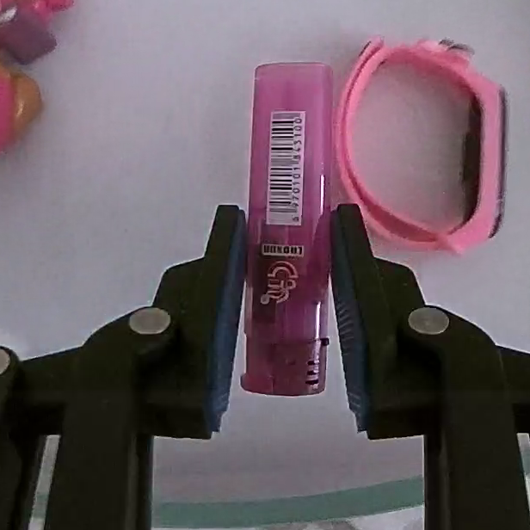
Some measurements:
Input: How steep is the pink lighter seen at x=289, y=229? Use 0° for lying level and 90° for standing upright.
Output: 6°
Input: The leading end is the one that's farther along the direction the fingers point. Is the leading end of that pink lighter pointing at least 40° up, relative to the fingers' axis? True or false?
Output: True
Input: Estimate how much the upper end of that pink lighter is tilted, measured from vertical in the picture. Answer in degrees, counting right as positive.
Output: 2
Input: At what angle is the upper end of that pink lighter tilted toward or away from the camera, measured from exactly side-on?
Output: 6° toward
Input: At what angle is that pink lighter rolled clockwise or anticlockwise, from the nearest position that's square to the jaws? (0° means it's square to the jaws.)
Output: 2° clockwise
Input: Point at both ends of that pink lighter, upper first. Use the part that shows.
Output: x=295, y=62 and x=282, y=395
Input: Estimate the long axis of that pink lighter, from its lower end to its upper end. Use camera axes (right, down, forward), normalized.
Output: [0.04, -0.99, -0.16]
